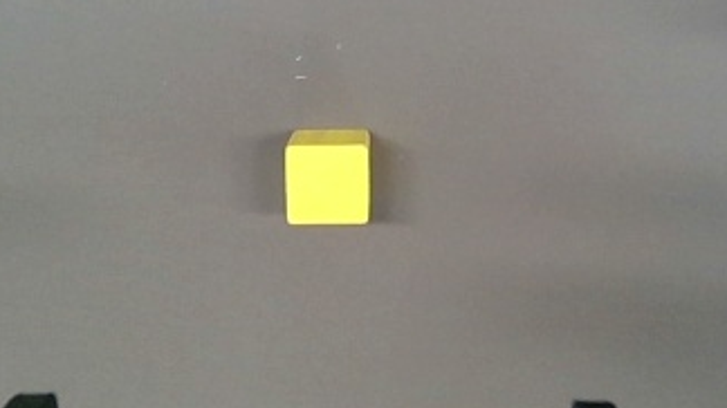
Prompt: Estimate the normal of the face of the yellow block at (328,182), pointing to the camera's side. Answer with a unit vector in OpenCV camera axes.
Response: x=-0.05, y=0.21, z=-0.98

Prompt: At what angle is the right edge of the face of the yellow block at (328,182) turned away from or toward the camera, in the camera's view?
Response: 5 degrees toward.

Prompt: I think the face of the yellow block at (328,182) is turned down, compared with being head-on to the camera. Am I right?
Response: Yes.

